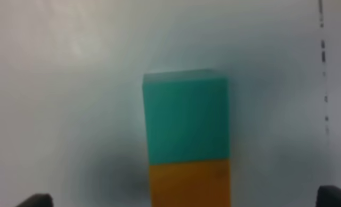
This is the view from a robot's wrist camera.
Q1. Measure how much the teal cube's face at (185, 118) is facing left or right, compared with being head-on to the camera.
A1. right by 9 degrees

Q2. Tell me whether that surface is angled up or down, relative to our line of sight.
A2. down

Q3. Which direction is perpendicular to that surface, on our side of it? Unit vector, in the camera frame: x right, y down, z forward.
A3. [0.12, 0.15, -0.98]

